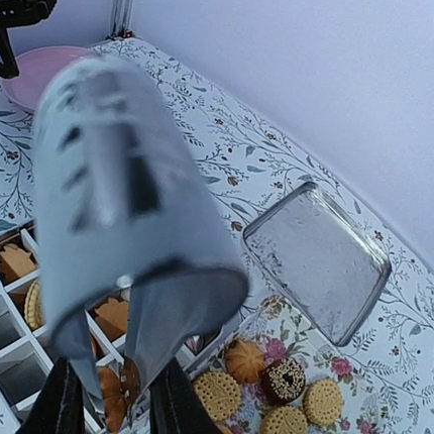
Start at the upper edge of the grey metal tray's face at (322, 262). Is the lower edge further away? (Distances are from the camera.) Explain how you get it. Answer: Normal (right, down, forward): x=0.33, y=-0.58, z=-0.74
Result: no
